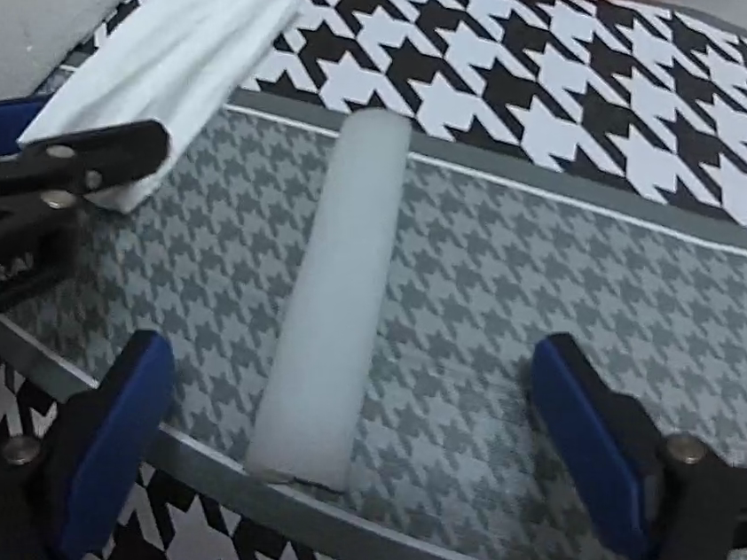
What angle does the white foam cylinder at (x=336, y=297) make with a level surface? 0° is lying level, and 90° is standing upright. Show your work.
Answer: Ends: lower (x=291, y=485); upper (x=379, y=107)
Axis, upper to lower (right, down, forward): x=-0.17, y=0.87, z=-0.46
Up: x=-0.04, y=-0.48, z=-0.88
Result: 0 deg
